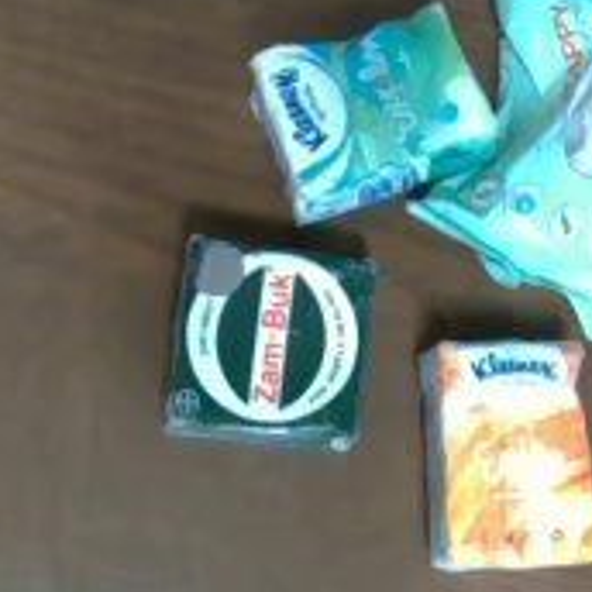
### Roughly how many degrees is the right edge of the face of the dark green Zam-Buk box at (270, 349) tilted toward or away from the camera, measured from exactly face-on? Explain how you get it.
Normal (right, down, forward): (0.13, -0.23, -0.96)
Result: away by 6 degrees

